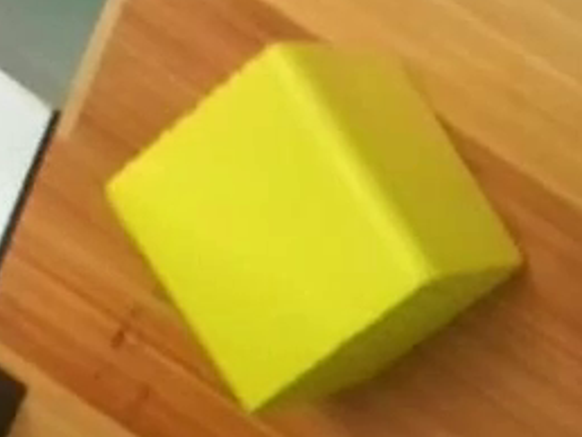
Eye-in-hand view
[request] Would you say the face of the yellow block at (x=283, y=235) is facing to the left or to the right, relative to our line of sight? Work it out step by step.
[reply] Normal (right, down, forward): x=-0.47, y=0.07, z=-0.88
Result: left
